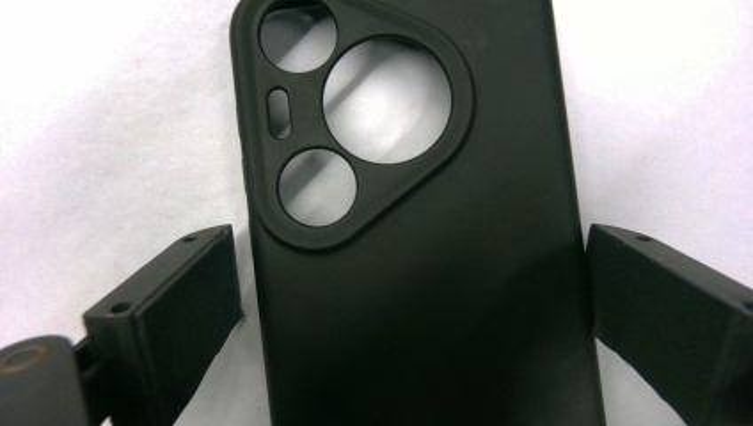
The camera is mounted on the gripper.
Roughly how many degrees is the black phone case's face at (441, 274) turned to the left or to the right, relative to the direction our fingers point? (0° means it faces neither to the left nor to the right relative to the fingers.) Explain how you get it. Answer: Normal (right, down, forward): (-0.01, -0.01, -1.00)
Fingers: (0.00, -0.30, 0.95)
Result: Left by 1°
